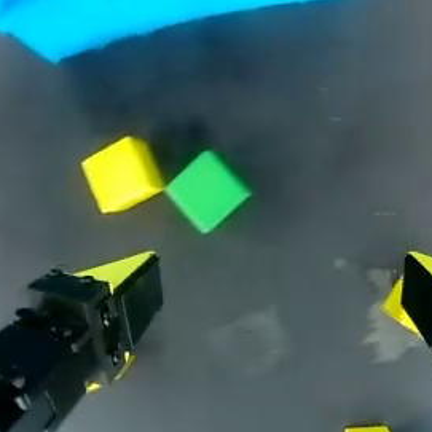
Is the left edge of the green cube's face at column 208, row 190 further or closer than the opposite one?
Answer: further
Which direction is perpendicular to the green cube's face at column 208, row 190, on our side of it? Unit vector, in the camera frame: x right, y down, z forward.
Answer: [-0.13, 0.09, -0.99]
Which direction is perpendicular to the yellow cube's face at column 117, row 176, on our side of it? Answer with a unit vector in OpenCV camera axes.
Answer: [-0.13, 0.06, -0.99]
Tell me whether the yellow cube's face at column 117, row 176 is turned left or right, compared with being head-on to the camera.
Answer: left
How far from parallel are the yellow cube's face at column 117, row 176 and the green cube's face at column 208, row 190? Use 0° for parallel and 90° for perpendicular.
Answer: 2 degrees
